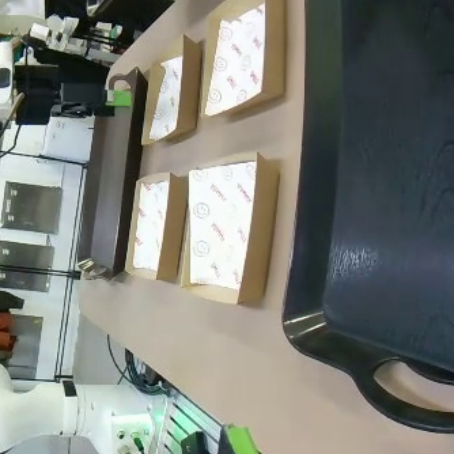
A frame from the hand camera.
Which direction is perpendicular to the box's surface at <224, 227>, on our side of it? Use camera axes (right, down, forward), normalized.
x=-0.84, y=-0.06, z=-0.53
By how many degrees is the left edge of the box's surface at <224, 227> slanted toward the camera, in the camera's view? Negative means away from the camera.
-58
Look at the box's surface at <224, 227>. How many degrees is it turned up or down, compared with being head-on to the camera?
7° up
